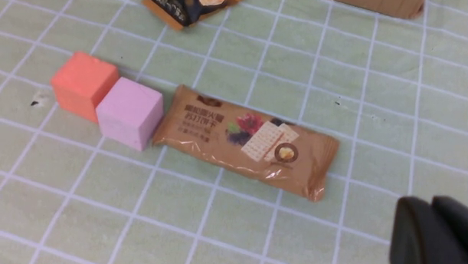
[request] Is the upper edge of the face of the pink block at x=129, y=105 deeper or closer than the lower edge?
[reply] deeper
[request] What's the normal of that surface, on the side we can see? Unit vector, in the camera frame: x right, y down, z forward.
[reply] (0.07, -0.53, -0.84)
